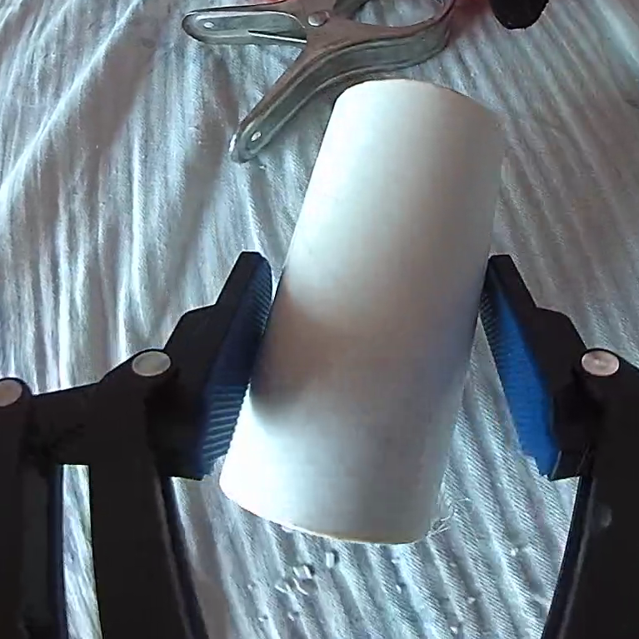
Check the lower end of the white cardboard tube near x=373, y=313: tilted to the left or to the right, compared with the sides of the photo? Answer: left
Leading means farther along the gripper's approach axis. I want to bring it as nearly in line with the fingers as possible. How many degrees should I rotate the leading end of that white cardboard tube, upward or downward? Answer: turn it 46 degrees down
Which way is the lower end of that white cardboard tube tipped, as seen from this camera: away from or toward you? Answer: toward
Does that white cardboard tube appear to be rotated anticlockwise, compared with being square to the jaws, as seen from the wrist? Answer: no
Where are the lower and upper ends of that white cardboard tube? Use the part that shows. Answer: x=315, y=537 and x=426, y=82
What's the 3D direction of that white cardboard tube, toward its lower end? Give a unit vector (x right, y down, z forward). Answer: x=-0.26, y=0.96, z=-0.12
